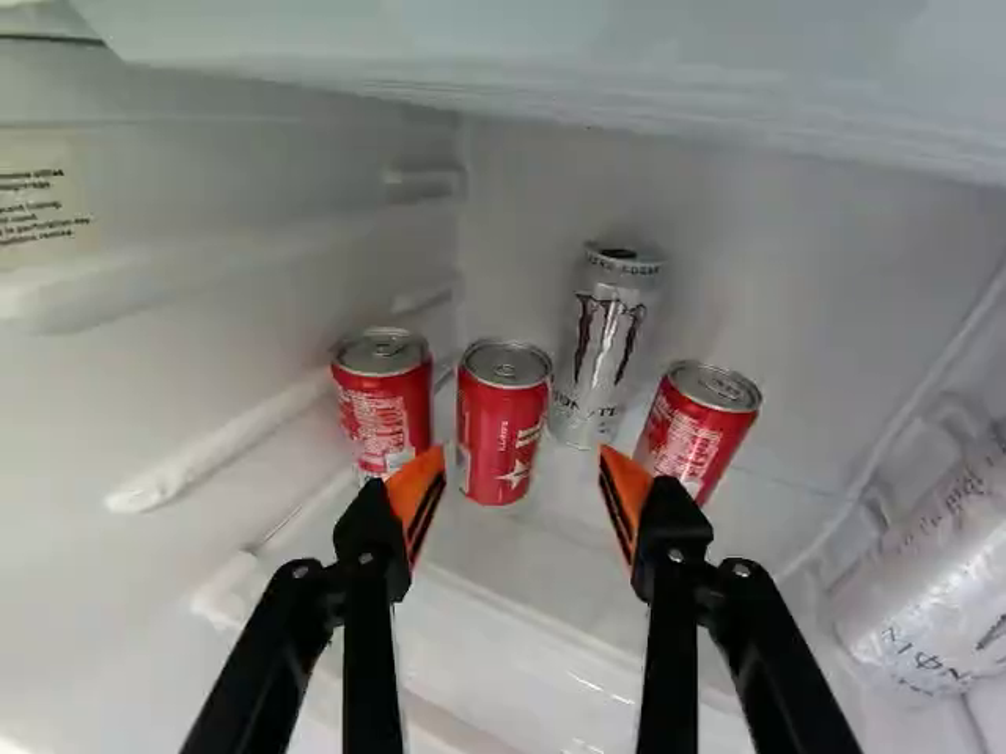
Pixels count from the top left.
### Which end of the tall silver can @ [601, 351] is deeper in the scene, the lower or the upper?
Lower

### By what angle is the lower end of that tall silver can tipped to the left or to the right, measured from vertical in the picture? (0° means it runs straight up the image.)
15° left

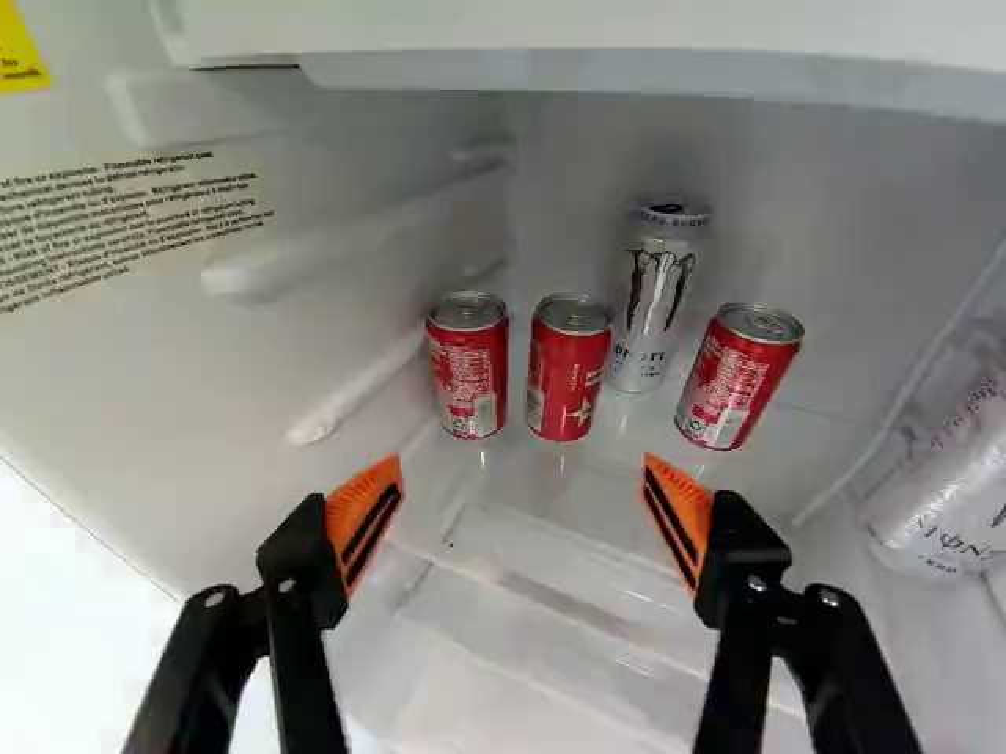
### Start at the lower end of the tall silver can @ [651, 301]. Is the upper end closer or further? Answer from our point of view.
Closer

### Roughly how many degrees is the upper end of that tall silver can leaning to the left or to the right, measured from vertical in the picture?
13° right

